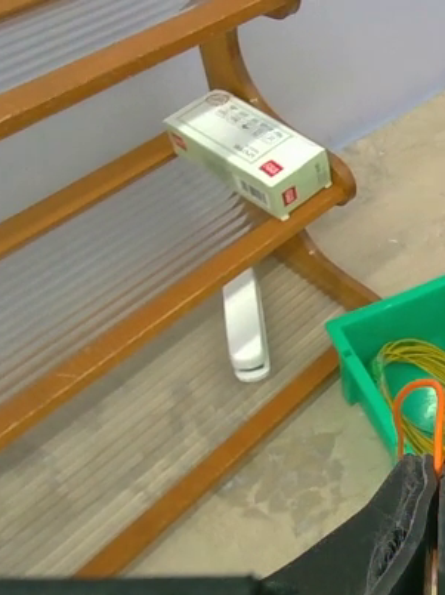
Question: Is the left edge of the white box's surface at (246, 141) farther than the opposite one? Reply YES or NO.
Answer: YES

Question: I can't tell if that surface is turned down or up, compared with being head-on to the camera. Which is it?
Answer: Up

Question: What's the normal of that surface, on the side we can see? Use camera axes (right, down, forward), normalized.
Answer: x=-0.22, y=-0.61, z=-0.77

